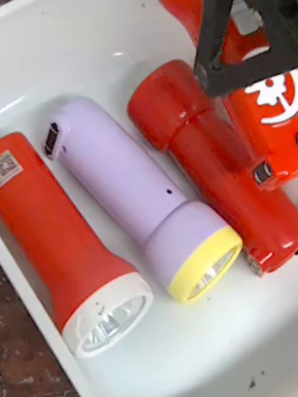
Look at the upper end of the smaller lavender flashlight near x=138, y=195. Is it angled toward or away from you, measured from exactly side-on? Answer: away
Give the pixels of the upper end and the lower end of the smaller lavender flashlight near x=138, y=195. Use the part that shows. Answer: x=58, y=107 and x=217, y=281
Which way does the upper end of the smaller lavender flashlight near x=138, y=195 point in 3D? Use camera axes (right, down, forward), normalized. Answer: (-0.65, -0.67, 0.36)
